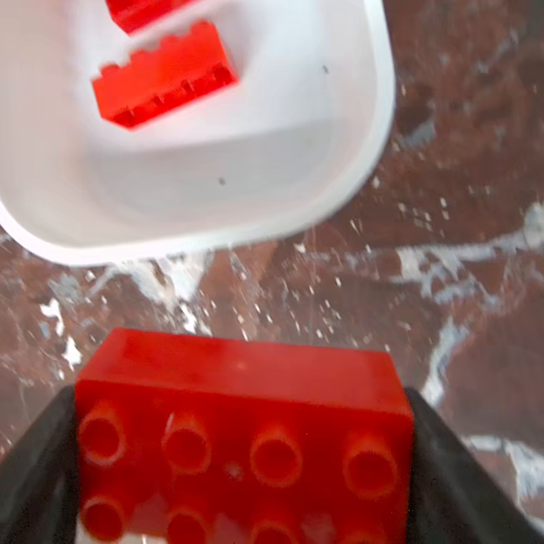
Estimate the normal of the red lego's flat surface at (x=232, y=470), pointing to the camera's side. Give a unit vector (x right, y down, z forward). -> x=-0.02, y=0.28, z=-0.96
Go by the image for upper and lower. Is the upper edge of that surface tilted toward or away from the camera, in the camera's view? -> toward
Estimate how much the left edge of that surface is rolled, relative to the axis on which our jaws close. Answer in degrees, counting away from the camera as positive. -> 7
